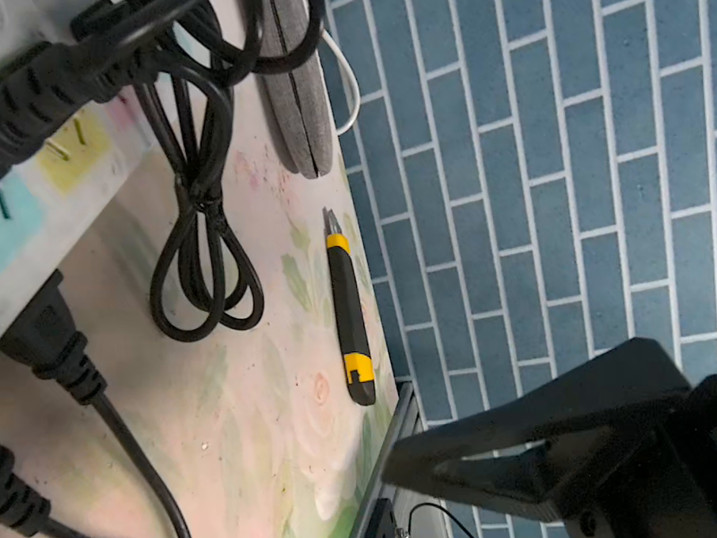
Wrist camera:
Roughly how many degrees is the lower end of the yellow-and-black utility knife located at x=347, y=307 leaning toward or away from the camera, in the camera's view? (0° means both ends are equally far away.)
Toward by 7°
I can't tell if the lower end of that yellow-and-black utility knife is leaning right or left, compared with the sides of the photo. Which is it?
Right
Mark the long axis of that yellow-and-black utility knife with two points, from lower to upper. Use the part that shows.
x=365, y=406 and x=330, y=207
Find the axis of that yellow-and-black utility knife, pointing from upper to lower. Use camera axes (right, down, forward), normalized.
(0.19, 0.97, -0.17)
